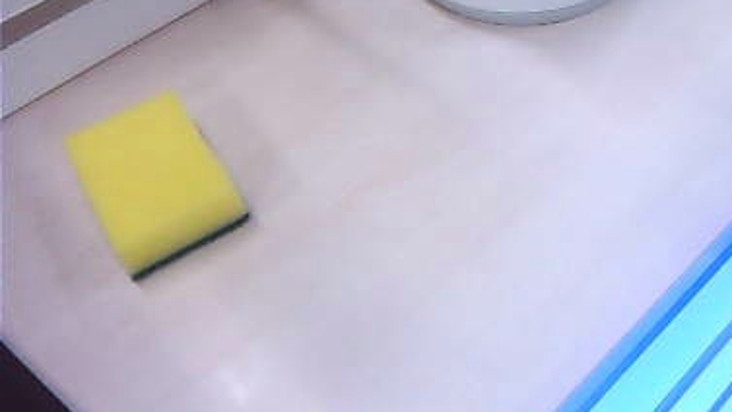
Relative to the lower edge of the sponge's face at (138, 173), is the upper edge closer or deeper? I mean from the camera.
deeper

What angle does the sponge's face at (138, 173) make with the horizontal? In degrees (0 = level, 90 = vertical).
1 degree

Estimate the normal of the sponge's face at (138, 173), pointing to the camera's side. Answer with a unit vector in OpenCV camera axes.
x=-0.20, y=-0.55, z=-0.81

